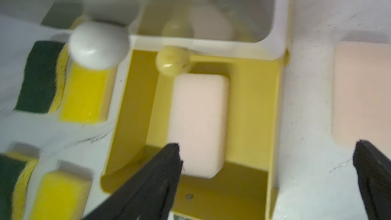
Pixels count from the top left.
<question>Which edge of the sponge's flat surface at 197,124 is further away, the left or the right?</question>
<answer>left</answer>
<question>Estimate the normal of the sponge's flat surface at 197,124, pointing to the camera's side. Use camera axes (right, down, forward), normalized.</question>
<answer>(-0.51, 0.05, -0.86)</answer>
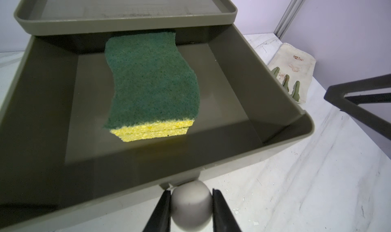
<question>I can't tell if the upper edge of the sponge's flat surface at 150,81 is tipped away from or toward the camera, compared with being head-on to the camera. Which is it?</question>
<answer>away</answer>
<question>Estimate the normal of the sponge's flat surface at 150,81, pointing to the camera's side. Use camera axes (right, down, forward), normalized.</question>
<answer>(0.10, -0.49, -0.87)</answer>
